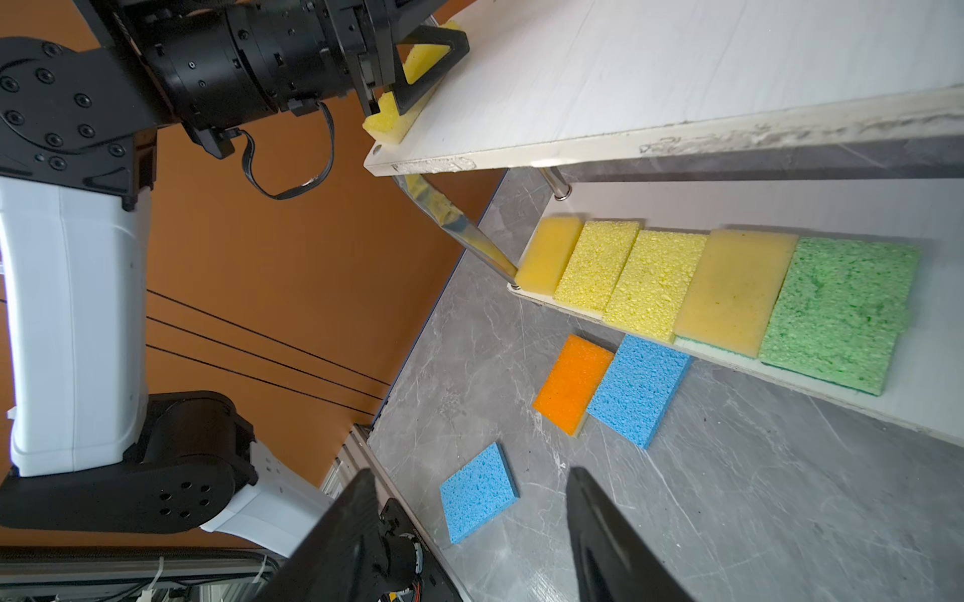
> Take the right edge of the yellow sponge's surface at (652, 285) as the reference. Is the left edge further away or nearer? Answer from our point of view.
Further away.
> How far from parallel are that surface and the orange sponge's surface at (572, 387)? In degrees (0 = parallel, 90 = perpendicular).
1 degree.
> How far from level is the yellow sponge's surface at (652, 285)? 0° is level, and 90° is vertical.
1 degree.
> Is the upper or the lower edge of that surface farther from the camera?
Upper.
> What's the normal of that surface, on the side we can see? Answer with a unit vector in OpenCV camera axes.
[-0.61, -0.43, -0.67]
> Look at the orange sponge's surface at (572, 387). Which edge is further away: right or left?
Left.
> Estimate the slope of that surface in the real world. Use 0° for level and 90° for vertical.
1 degree.
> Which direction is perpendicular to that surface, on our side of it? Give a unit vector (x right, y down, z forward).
[-0.60, -0.42, -0.68]
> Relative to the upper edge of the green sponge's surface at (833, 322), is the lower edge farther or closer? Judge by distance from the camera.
Closer.
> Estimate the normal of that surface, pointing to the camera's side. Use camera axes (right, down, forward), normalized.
[-0.60, -0.42, -0.68]
